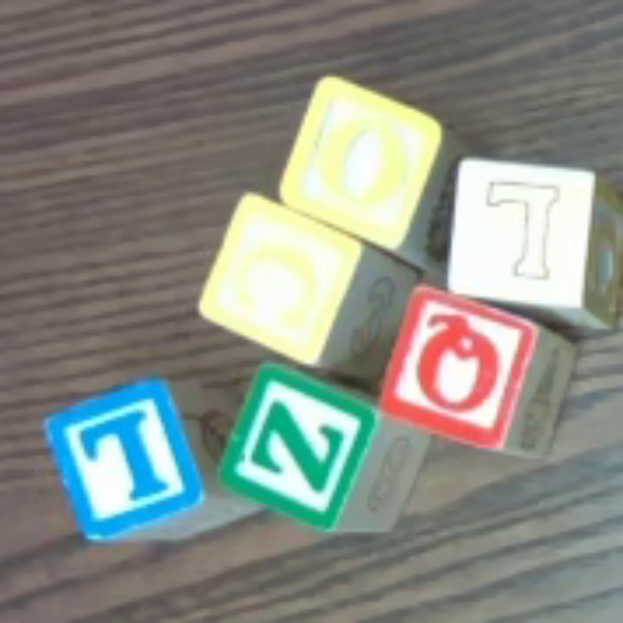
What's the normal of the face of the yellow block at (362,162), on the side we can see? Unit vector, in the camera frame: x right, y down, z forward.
[-0.47, -0.15, -0.87]
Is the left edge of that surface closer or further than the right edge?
Further
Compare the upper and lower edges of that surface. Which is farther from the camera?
Upper
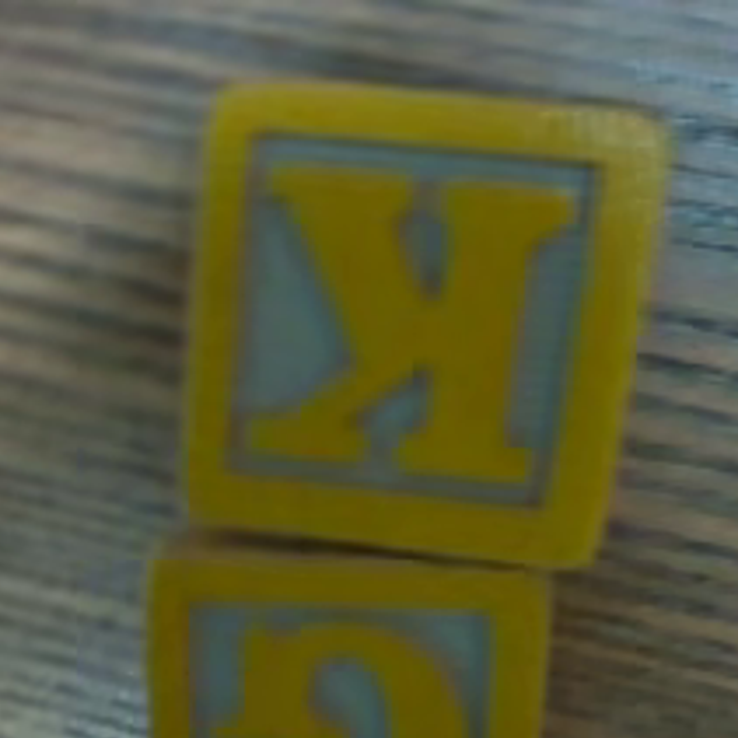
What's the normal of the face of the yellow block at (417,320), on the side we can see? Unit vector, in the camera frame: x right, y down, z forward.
[-0.09, 0.08, -0.99]
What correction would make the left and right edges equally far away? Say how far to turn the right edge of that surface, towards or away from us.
Turn it 3 deg away from us
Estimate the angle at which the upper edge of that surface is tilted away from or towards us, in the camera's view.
2 deg towards
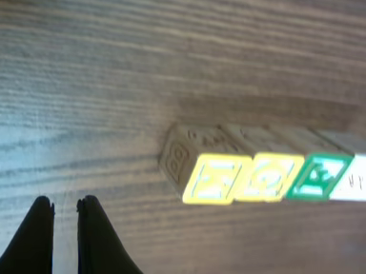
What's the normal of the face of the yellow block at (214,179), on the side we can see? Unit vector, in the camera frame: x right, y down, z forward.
[0.42, 0.51, -0.75]
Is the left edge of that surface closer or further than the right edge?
Closer
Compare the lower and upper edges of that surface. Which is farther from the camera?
Lower
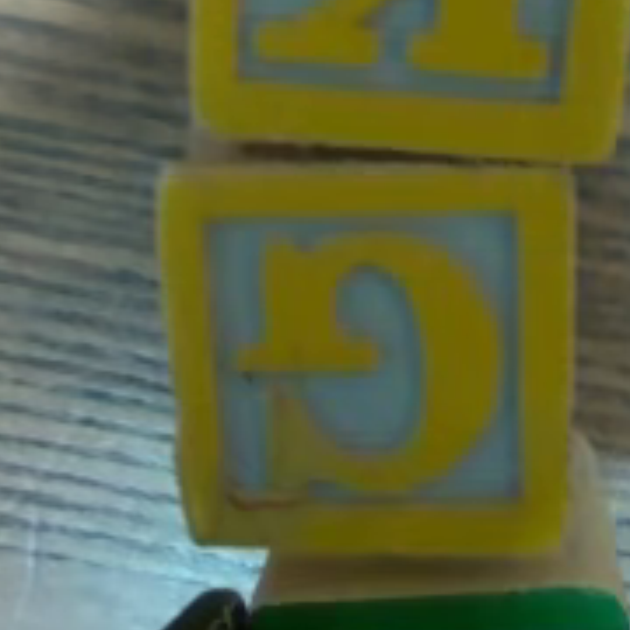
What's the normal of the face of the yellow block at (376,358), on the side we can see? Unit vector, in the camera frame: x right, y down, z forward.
[-0.16, 0.27, -0.95]
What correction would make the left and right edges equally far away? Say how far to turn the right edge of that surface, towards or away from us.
Turn it 7 deg away from us
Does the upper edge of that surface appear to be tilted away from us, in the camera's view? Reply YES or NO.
NO
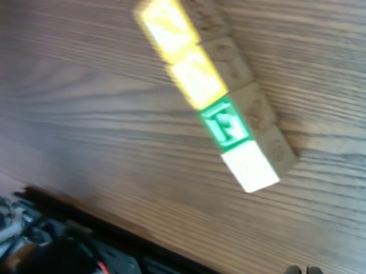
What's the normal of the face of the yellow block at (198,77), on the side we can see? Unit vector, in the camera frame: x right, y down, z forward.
[-0.69, 0.41, -0.60]
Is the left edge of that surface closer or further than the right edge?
Further
